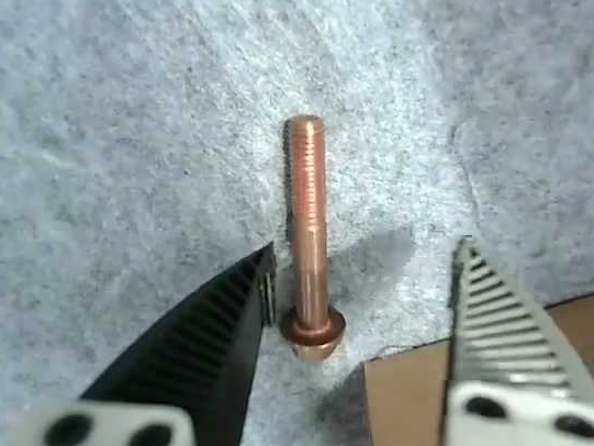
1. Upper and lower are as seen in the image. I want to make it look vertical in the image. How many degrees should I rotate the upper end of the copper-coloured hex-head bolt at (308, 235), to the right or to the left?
Turn it to the right by 2°
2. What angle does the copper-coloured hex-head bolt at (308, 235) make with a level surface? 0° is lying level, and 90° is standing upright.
2°
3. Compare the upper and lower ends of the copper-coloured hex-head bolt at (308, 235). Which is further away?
The lower end
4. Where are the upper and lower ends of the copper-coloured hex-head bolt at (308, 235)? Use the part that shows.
(304, 115) and (313, 361)
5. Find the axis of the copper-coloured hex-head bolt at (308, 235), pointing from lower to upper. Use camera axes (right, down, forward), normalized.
x=-0.04, y=-0.88, z=-0.47
